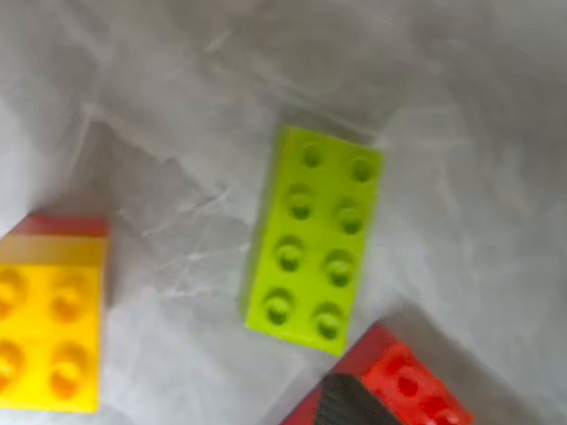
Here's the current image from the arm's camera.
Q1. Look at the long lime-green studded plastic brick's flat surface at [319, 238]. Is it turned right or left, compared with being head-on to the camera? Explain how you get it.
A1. Normal (right, down, forward): (0.22, 0.12, -0.97)
Result: Right.

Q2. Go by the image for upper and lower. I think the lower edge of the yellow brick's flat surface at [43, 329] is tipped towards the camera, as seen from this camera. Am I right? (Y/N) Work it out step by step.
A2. Normal (right, down, forward): (0.22, 0.11, -0.97)
Result: N

